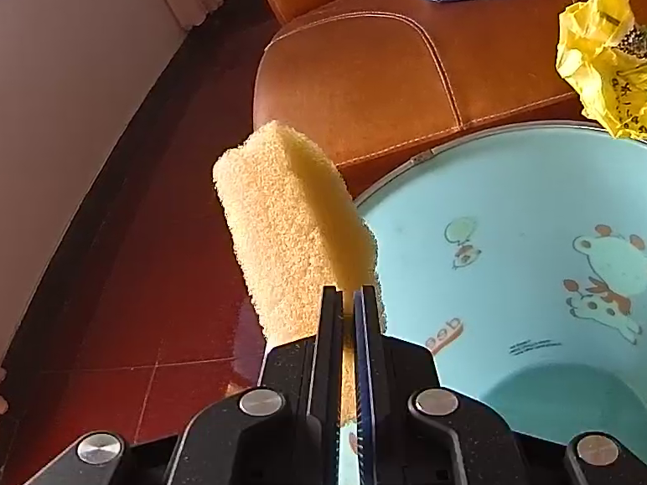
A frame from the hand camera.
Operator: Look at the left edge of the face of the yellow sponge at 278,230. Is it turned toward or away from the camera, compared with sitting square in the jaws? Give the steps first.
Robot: Normal (right, down, forward): (-0.45, -0.17, -0.88)
Line between the fingertips: (1.00, 0.01, -0.03)
Result: Away from the camera.
